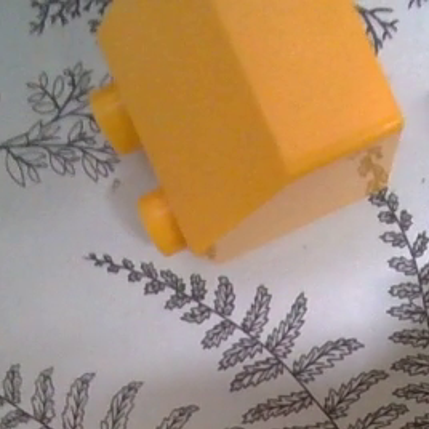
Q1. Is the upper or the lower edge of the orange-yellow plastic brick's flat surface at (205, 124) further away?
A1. lower

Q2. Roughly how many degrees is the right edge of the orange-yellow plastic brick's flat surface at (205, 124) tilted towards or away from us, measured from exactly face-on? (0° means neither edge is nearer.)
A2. towards by 52°

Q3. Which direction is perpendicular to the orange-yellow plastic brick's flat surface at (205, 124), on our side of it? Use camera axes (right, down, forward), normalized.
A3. (-0.77, 0.22, -0.60)

